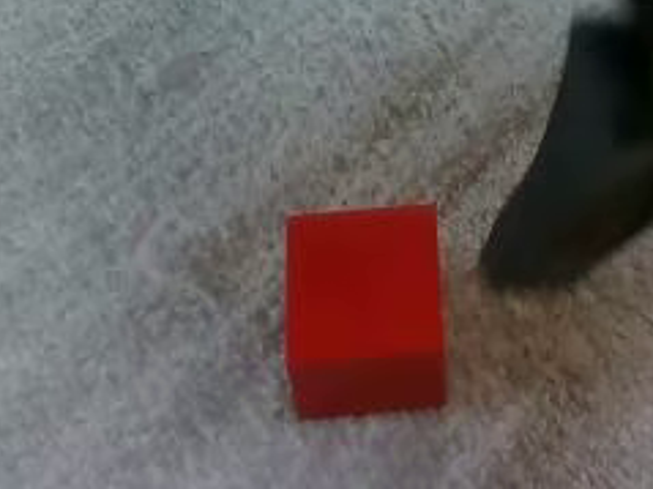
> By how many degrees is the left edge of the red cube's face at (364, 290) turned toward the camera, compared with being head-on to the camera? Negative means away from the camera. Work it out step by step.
Normal (right, down, forward): (-0.05, -0.44, -0.89)
Result: -2
